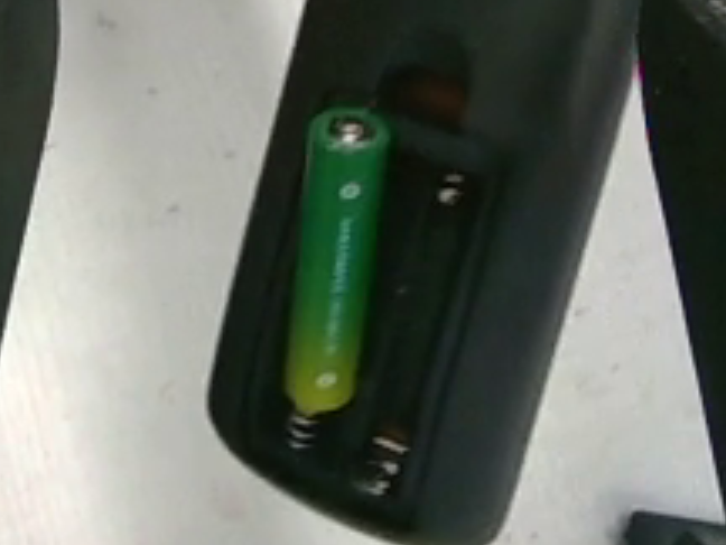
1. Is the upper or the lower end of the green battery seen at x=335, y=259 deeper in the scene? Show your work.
Ends: upper x=351, y=107; lower x=318, y=420
Axis, lower to upper (right, down, forward): (0.10, -0.90, -0.43)
Result: lower
